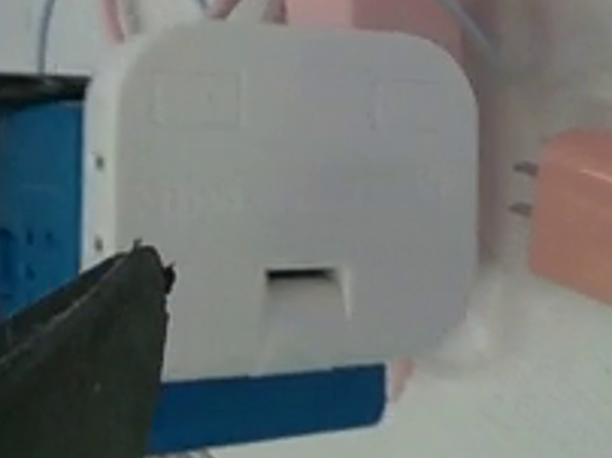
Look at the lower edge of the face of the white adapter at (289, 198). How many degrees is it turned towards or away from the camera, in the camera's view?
Away by 1°
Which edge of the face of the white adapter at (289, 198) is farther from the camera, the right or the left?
Right
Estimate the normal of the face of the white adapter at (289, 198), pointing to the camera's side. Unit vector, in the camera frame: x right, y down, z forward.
x=0.39, y=0.04, z=-0.92
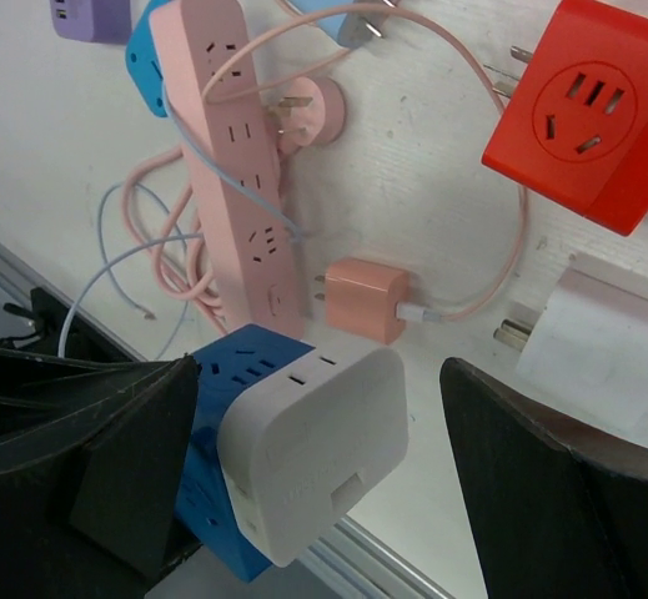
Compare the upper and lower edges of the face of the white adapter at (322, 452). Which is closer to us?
Upper
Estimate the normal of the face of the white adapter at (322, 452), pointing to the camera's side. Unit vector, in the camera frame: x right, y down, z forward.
x=0.68, y=0.19, z=-0.71
